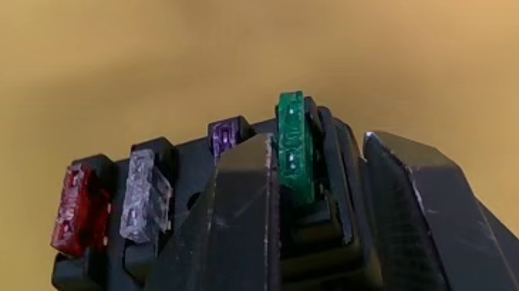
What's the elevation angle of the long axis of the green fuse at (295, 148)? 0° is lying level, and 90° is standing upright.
12°
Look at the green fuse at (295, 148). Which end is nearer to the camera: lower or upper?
Lower
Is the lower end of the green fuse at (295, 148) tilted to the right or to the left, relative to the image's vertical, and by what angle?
5° right
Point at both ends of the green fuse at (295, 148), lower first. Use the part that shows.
(300, 204) and (290, 92)
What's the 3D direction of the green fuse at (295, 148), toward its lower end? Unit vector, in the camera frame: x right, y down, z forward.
x=0.02, y=0.77, z=-0.64
